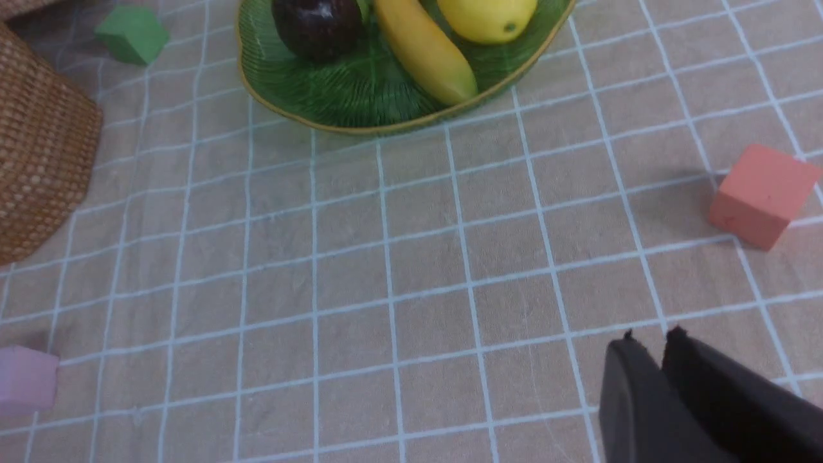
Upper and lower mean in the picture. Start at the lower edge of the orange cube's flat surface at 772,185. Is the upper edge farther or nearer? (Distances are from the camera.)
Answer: farther
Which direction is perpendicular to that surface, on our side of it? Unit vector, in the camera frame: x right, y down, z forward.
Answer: (-0.28, -0.43, -0.86)
